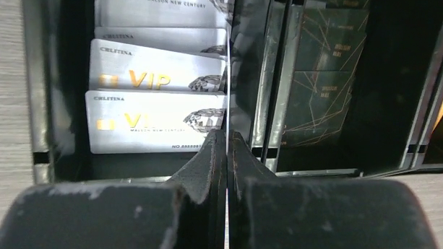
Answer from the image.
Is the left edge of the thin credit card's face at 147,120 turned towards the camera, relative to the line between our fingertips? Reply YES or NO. YES
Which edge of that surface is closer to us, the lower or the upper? Upper
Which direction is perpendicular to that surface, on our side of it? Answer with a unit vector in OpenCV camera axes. x=0.21, y=0.49, z=-0.85
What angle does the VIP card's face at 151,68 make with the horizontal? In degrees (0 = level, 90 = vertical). 6 degrees
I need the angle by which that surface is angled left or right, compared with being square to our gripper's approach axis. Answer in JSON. {"direction": "right", "degrees": 16}
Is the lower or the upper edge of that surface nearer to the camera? Upper
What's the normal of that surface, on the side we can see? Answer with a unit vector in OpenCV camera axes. x=0.23, y=0.43, z=-0.87
